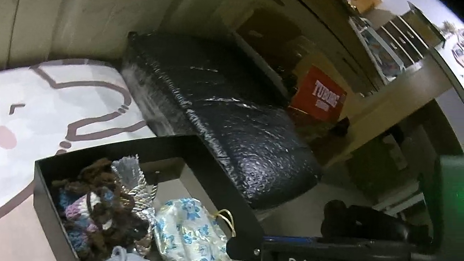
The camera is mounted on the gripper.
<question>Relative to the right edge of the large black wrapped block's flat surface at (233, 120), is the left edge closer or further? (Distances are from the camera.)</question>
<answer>closer</answer>
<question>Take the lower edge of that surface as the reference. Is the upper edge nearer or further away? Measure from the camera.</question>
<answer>further away</answer>
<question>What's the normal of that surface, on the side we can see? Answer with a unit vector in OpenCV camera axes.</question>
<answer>[0.56, -0.60, -0.57]</answer>
